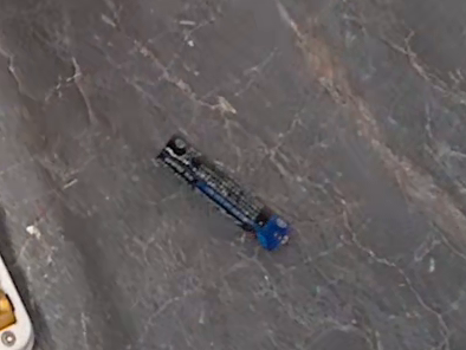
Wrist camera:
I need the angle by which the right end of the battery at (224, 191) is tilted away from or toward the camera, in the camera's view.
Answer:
away from the camera by 6 degrees
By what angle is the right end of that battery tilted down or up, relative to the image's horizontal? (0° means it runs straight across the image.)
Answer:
down by 39 degrees
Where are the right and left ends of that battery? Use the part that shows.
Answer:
(285, 241) and (166, 144)
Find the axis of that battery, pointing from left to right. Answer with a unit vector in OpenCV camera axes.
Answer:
x=0.78, y=0.62, z=0.09
